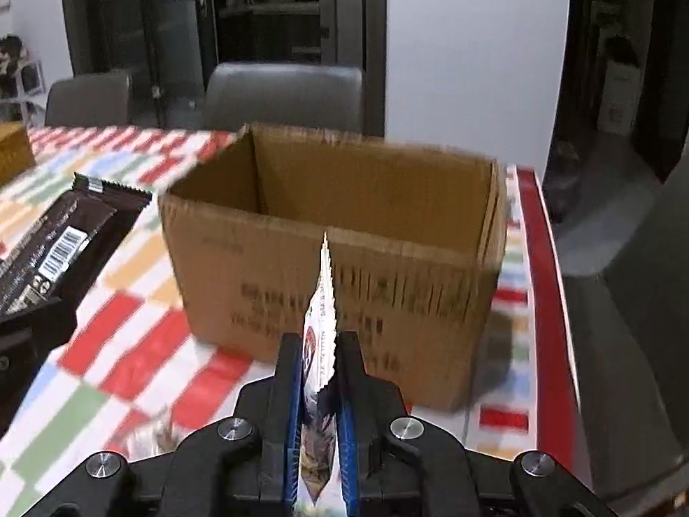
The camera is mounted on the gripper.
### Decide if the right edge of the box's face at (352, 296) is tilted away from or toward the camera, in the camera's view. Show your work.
Normal (right, down, forward): (-0.33, 0.59, -0.74)
Result: toward

